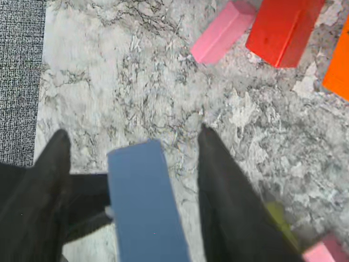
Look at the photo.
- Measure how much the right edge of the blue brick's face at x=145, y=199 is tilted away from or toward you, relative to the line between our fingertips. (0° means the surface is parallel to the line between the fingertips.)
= 8 degrees toward
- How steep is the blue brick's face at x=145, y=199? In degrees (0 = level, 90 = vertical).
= 46 degrees
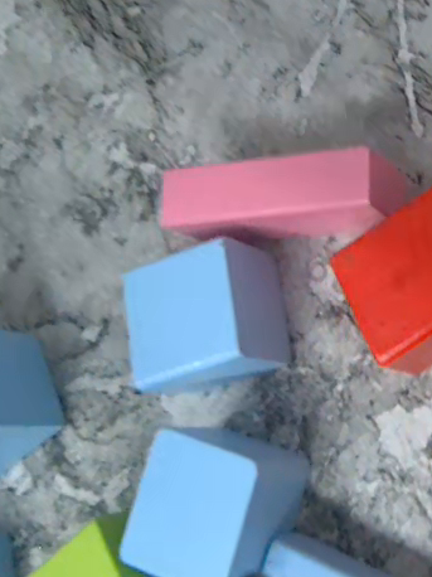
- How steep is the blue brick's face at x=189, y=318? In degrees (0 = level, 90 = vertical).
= 3 degrees
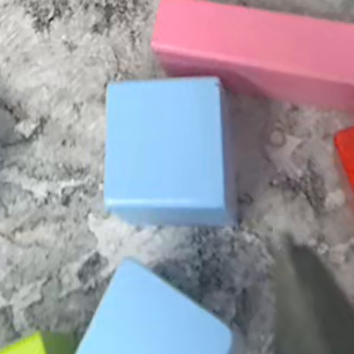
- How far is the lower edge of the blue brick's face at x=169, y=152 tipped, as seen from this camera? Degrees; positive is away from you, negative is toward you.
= -10
